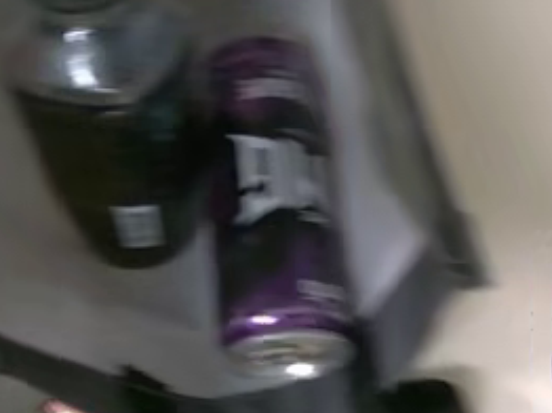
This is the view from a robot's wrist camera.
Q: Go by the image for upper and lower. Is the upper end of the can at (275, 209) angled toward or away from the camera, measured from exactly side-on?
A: Away.
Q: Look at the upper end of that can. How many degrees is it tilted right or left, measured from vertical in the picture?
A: 3 degrees left.
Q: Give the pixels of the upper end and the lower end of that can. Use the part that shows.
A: (265, 37) and (285, 380)
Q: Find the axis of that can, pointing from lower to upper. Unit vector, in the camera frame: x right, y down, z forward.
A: x=-0.05, y=-0.86, z=0.51
